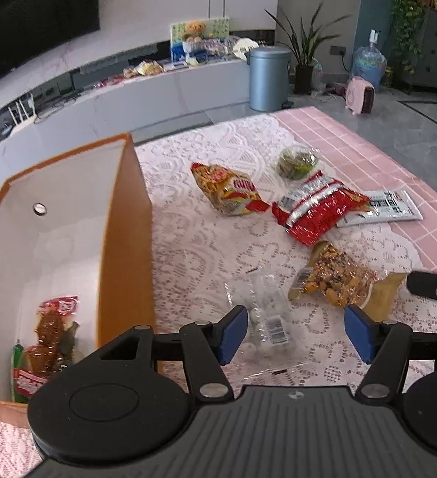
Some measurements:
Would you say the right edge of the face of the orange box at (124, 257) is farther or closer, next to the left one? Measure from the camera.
Farther.

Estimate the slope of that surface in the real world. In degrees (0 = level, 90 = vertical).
90 degrees.

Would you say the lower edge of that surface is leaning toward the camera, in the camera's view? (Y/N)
Y

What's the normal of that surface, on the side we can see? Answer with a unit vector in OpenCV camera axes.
(0.98, -0.21, 0.02)

